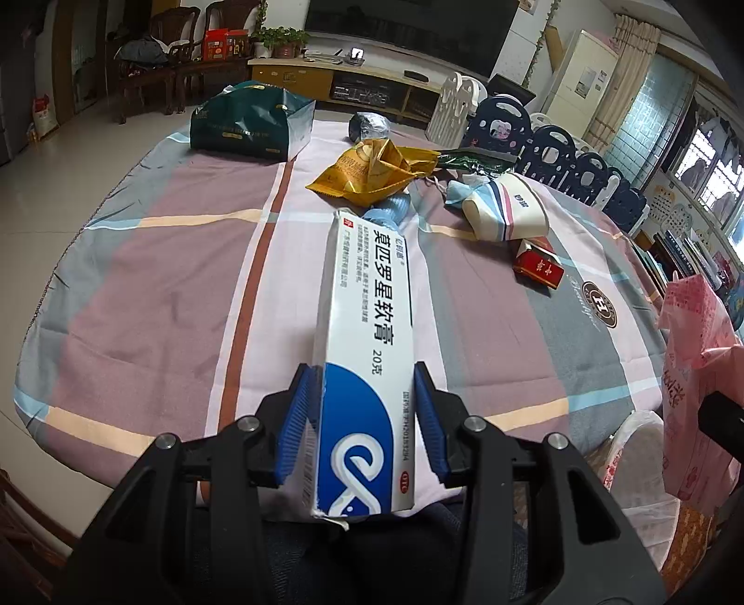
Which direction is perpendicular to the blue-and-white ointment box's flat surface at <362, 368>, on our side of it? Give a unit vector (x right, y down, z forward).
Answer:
(0.48, -0.41, -0.77)
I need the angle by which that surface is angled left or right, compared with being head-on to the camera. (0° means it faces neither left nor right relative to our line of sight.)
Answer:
28 degrees right
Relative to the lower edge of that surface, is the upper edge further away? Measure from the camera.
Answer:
yes
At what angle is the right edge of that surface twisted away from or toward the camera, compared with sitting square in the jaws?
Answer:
26 degrees away
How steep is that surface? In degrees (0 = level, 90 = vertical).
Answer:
17 degrees
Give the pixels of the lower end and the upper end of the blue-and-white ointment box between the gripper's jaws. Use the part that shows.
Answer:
<362, 519> and <367, 211>
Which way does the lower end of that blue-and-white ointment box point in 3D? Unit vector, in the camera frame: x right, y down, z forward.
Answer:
(0.00, 0.88, -0.48)
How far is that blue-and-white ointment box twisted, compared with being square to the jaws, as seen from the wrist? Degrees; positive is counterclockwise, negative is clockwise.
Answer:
-2
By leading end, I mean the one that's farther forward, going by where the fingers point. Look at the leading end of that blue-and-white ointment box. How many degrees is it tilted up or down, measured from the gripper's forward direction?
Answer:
46 degrees up
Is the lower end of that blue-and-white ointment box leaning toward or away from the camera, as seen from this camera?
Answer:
toward
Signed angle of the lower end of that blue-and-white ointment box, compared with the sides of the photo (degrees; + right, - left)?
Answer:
-1
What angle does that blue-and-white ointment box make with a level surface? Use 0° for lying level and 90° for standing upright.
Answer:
8 degrees
